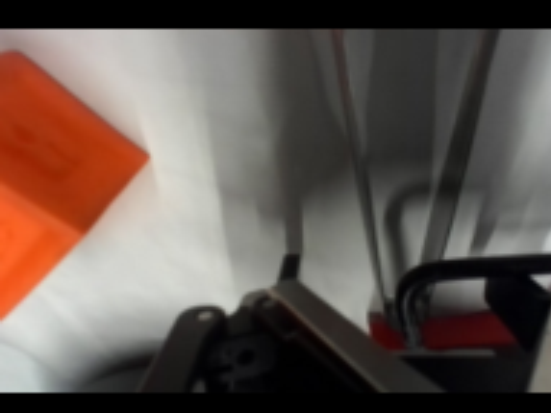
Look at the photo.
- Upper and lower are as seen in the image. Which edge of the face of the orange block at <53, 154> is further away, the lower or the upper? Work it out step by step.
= Normal (right, down, forward): (0.71, -0.55, -0.44)
Result: upper
